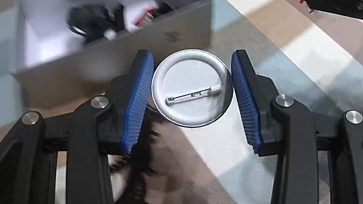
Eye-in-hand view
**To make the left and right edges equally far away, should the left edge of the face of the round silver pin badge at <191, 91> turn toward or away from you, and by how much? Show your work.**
Normal (right, down, forward): x=-0.09, y=-0.16, z=-0.98
Result: turn it toward me by 3 deg

